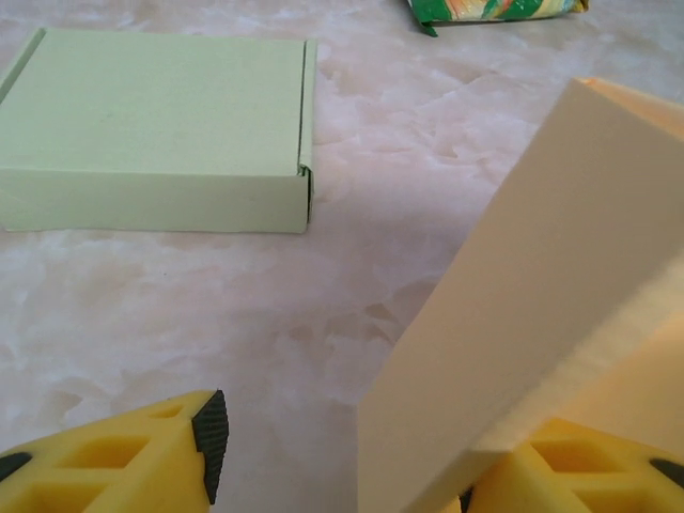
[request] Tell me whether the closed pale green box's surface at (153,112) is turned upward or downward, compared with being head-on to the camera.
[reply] upward
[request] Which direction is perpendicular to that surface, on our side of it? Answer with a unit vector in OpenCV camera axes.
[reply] (0.08, -0.53, -0.85)
